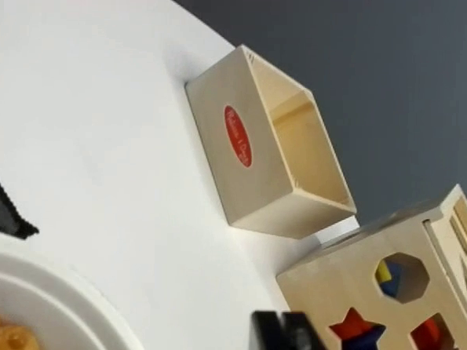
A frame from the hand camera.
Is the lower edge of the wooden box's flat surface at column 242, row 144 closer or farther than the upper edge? Closer
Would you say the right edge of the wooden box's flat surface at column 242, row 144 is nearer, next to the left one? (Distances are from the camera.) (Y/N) Y
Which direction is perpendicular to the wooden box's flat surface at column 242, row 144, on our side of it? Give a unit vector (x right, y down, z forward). (-0.51, -0.17, -0.84)
